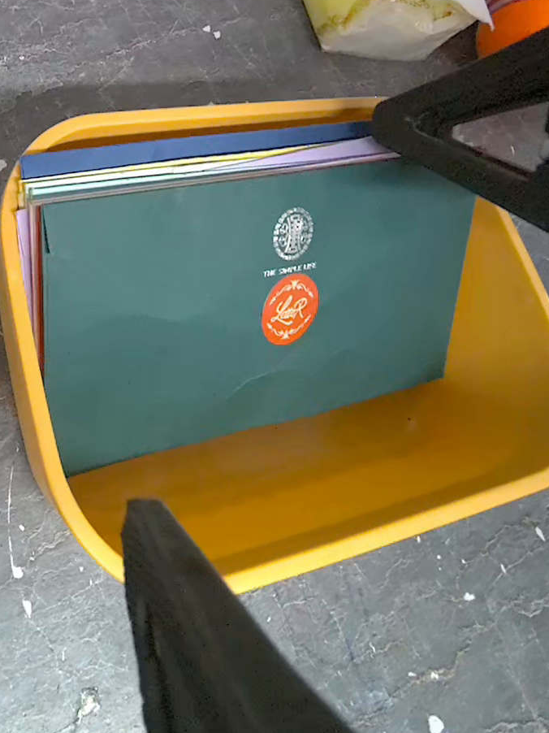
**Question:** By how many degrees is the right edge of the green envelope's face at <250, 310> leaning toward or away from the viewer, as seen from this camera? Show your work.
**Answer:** Normal (right, down, forward): [0.67, 0.38, -0.64]
Result: 44° away

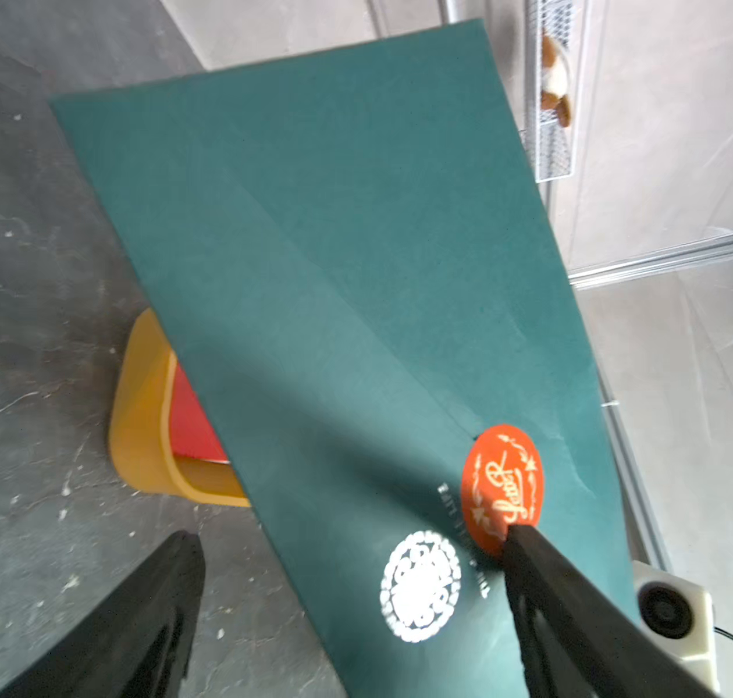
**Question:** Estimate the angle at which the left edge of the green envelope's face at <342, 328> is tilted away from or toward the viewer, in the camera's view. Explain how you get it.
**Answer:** Normal (right, down, forward): [0.49, -0.10, -0.87]
Result: 26° toward

